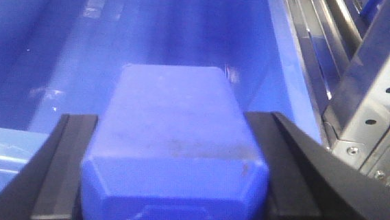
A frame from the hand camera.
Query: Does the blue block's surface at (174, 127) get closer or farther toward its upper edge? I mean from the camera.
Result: farther
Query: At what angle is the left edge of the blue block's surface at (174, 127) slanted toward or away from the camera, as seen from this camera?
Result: toward by 5 degrees
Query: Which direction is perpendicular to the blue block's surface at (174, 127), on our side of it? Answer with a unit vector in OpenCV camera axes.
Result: (0.08, -0.83, -0.55)
